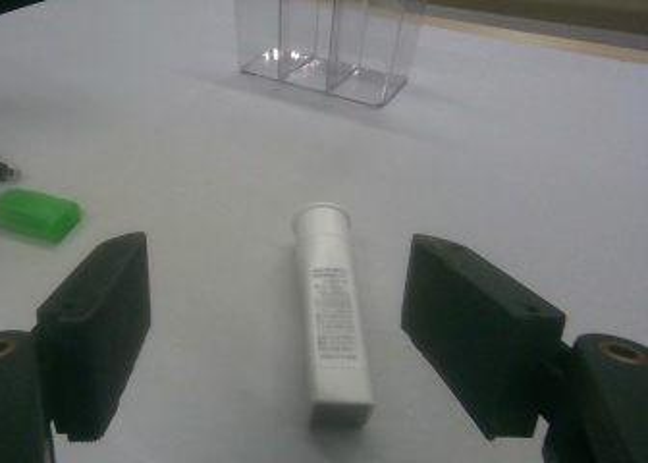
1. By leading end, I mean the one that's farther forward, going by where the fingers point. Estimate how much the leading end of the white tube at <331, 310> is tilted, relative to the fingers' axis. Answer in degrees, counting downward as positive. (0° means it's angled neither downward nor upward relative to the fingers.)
-29
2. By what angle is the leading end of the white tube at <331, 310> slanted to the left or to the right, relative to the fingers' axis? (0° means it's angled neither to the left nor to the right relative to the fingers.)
Right by 4 deg
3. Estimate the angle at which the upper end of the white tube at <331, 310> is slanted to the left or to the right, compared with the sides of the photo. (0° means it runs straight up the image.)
Left by 6 deg
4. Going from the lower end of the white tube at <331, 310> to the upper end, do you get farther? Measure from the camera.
Yes
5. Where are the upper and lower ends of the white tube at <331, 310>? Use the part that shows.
<319, 204> and <343, 427>
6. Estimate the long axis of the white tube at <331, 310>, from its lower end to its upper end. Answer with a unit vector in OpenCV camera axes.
(-0.08, -0.72, 0.69)
